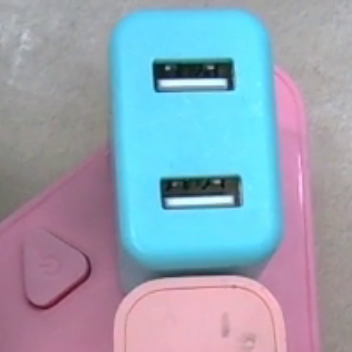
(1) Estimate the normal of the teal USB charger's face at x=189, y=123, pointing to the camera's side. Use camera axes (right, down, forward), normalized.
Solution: [0.02, -0.31, -0.95]
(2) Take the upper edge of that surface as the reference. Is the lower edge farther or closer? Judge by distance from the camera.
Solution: closer
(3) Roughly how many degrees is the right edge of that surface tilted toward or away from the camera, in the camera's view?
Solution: 2° away
